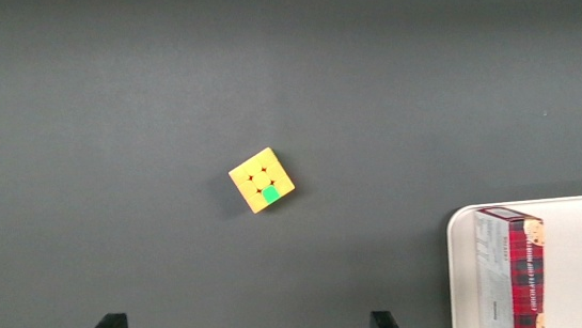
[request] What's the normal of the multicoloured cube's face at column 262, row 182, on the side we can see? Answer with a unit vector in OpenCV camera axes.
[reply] x=0.03, y=-0.03, z=-1.00
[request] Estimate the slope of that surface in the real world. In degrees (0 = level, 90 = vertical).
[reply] 3 degrees
